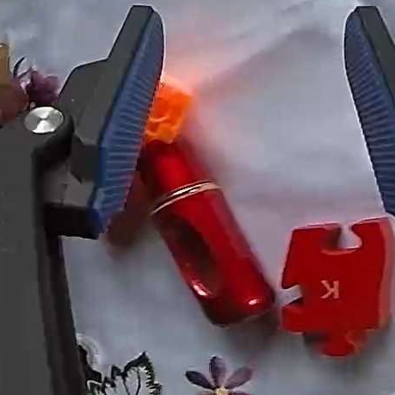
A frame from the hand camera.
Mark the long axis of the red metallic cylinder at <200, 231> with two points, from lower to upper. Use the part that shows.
<250, 321> and <156, 138>
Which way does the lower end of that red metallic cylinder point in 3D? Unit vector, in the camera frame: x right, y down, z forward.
(0.40, 0.89, -0.23)
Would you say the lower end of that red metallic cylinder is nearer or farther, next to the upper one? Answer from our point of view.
nearer
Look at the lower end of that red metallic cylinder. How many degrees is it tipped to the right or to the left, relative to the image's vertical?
right by 27 degrees
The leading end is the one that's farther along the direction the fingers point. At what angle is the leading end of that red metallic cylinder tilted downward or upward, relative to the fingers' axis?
up by 28 degrees
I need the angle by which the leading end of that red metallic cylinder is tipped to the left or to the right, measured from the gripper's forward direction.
left by 30 degrees
